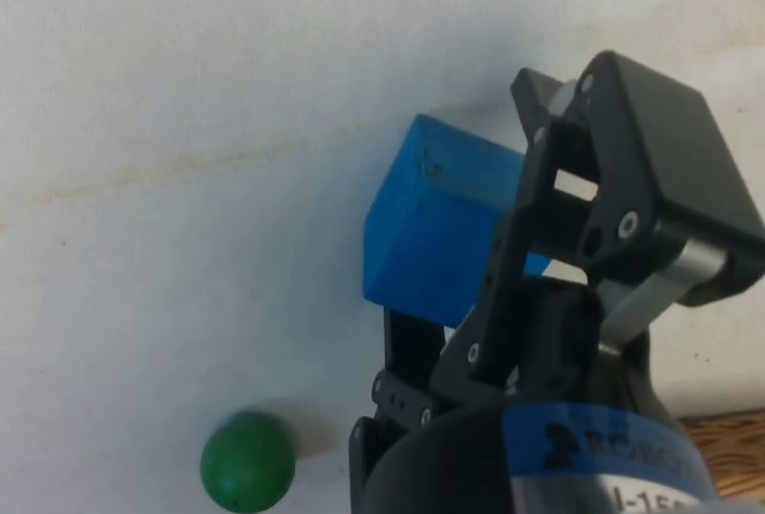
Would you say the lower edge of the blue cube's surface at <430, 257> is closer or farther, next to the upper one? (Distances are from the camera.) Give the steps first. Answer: Normal (right, down, forward): [-0.06, 0.55, -0.83]
Result: Farther.
